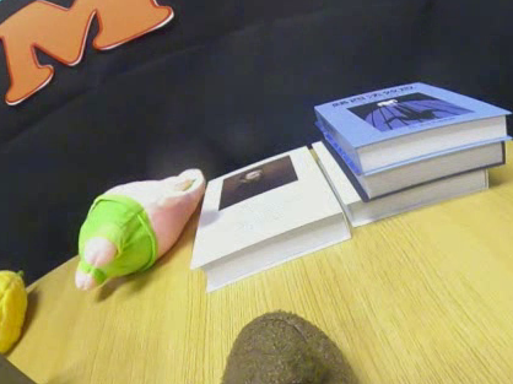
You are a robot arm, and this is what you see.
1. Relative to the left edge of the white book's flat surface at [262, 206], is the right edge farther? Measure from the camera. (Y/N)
N
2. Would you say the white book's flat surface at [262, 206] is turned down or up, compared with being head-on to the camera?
Up
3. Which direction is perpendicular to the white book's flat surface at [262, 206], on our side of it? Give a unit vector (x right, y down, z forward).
x=-0.38, y=-0.84, z=-0.37
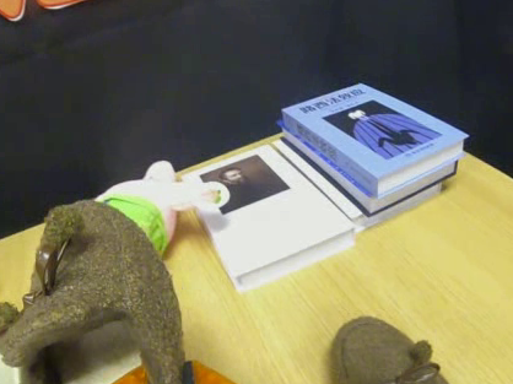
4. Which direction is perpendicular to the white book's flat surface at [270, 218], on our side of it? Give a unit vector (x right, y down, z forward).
x=-0.18, y=-0.77, z=-0.61
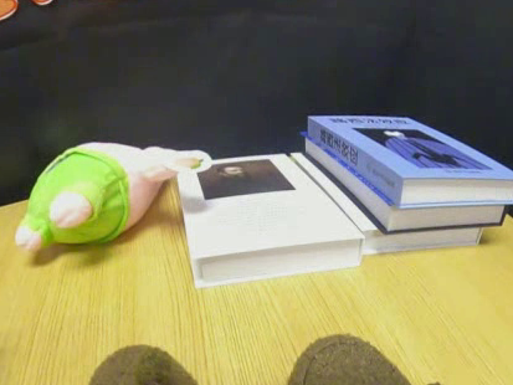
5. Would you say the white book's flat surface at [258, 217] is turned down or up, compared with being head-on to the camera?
Up
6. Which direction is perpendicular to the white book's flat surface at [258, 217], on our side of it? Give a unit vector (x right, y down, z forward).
x=-0.05, y=-0.90, z=-0.43
